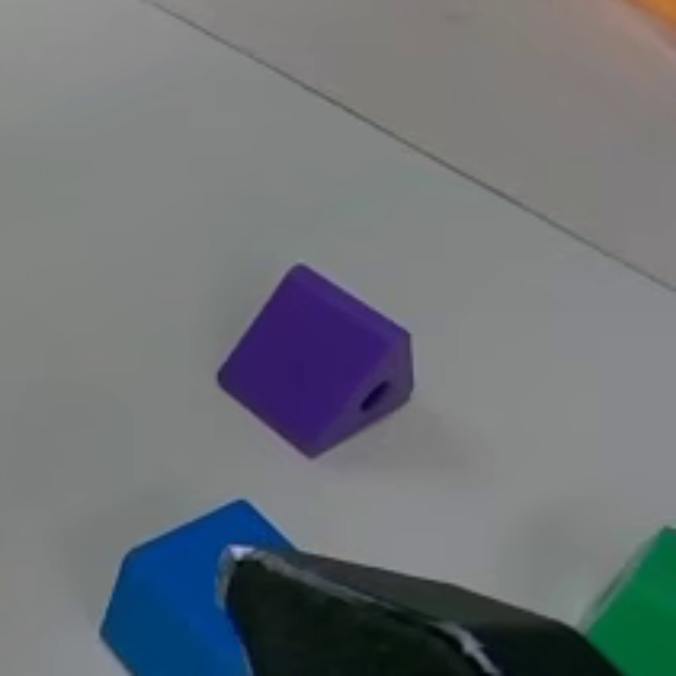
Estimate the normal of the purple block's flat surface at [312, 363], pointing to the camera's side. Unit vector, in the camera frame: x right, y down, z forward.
(-0.45, -0.01, -0.89)
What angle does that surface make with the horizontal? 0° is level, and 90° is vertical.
64 degrees
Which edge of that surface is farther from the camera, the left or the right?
the left edge
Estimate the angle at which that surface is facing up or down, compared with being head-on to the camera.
0 degrees
